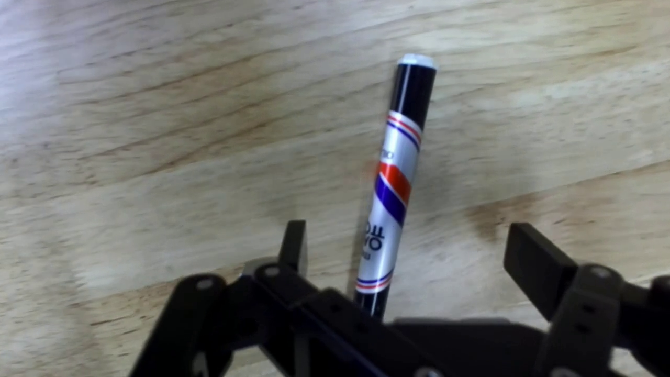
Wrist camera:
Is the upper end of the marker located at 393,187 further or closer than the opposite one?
closer
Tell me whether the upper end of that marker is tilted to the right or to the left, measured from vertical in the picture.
right
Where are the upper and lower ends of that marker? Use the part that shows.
420,55 and 367,316
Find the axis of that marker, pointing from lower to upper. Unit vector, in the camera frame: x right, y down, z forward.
(0.17, -0.97, -0.19)
